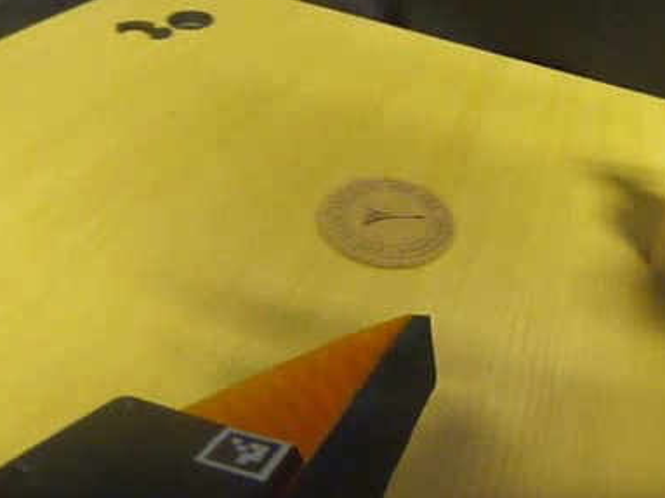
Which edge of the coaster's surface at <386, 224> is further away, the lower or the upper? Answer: the upper edge
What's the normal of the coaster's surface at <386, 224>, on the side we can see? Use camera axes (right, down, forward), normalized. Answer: (0.03, -0.65, -0.76)
